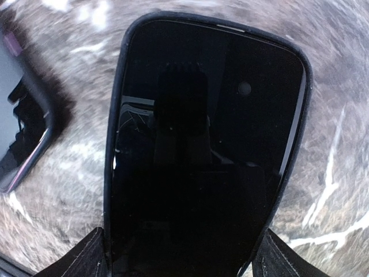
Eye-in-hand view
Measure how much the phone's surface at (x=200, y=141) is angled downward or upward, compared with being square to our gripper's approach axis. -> up by 13 deg
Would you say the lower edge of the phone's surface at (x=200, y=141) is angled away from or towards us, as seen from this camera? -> away
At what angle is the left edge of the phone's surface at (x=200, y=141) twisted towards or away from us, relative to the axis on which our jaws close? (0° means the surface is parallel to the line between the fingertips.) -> away by 1 deg
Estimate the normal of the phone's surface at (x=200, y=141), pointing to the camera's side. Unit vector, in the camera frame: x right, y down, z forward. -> [0.01, 0.22, -0.98]
